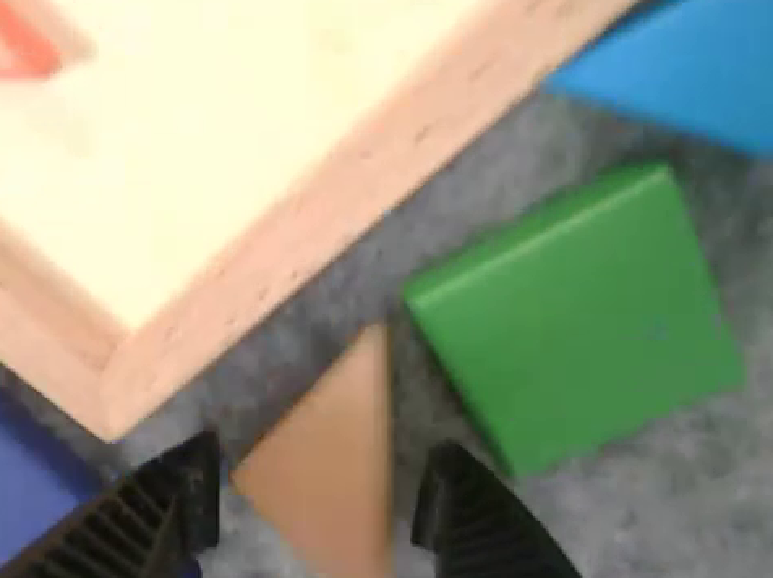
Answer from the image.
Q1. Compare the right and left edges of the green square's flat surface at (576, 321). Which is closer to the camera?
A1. left

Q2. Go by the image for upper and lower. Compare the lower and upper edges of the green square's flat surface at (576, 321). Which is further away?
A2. lower

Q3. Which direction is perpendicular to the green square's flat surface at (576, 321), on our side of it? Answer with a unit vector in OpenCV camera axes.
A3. x=0.11, y=0.40, z=-0.91

